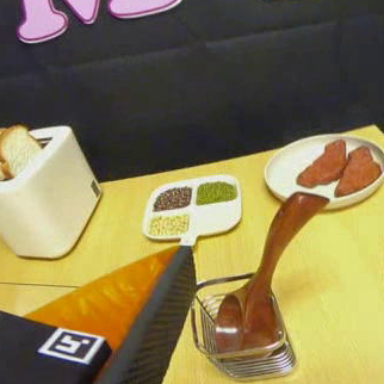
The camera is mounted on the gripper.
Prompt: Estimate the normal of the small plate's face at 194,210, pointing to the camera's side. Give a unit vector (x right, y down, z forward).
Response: [-0.30, -0.77, -0.57]

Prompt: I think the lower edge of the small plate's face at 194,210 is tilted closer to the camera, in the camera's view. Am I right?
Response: Yes.

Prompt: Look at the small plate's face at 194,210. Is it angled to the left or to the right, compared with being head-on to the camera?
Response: Left.

